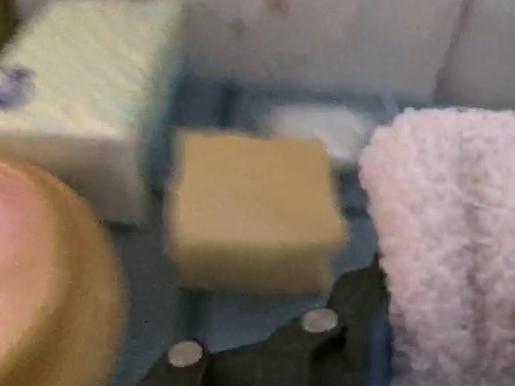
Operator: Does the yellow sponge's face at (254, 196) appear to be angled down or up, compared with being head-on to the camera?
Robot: Up.
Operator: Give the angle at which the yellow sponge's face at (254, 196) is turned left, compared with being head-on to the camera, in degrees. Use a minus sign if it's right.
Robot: 0
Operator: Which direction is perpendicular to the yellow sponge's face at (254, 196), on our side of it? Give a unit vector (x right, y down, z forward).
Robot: x=0.01, y=-0.59, z=-0.81
